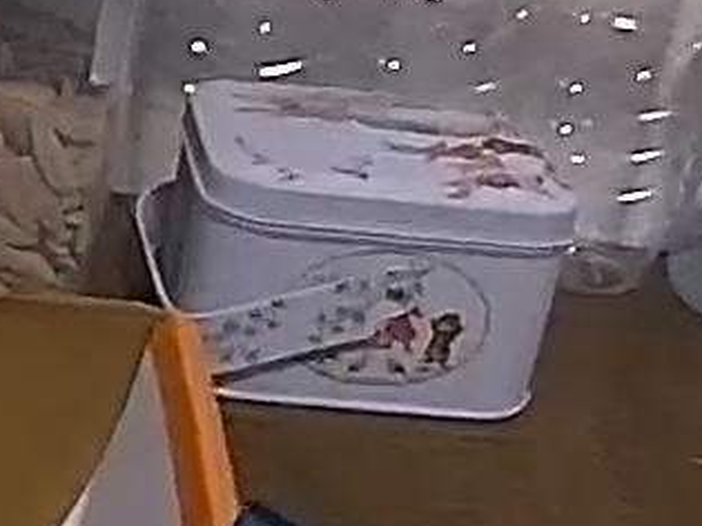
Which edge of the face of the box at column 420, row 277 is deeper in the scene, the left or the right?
the right edge

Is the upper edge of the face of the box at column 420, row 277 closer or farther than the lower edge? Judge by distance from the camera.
closer

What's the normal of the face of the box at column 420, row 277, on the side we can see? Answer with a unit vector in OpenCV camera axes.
x=0.21, y=0.40, z=-0.89

